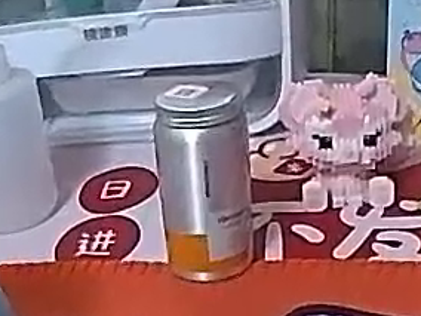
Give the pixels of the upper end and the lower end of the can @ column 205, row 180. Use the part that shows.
column 195, row 81 and column 216, row 280
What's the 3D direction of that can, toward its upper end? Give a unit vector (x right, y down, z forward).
x=-0.10, y=-0.92, z=-0.38
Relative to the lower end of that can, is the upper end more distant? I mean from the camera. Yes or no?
No.
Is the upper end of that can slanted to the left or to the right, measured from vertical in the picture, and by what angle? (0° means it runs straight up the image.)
To the left by 6 deg.
